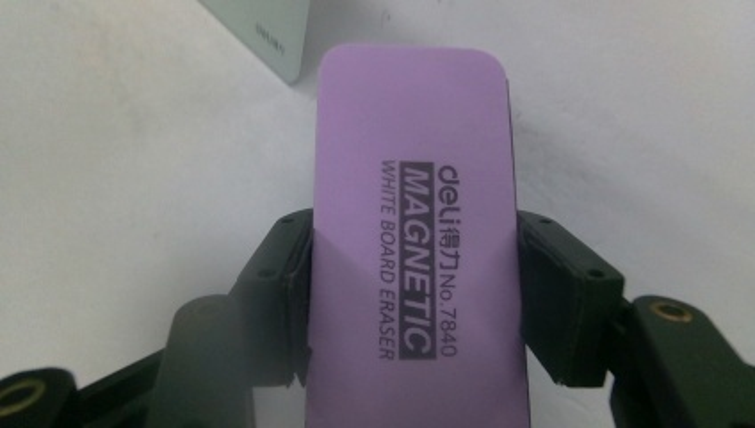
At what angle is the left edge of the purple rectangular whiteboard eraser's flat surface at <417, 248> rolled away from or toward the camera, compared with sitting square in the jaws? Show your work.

Normal (right, down, forward): (0.01, -0.16, -0.99)
Line between the fingertips: (1.00, 0.01, 0.01)
Result: 0 degrees.

